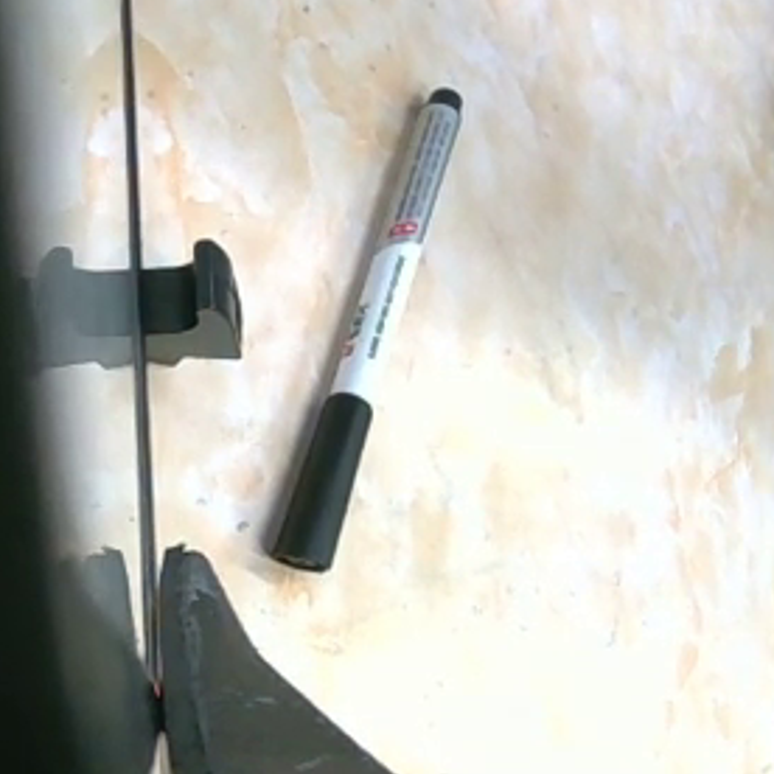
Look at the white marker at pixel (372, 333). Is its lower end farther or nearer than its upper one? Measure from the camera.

nearer

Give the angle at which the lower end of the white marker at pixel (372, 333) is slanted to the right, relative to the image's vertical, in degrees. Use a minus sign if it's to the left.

-18

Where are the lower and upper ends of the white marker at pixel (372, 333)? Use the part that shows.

(295, 567) and (451, 89)

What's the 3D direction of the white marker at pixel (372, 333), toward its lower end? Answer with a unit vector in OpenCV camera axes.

x=-0.24, y=0.80, z=-0.55

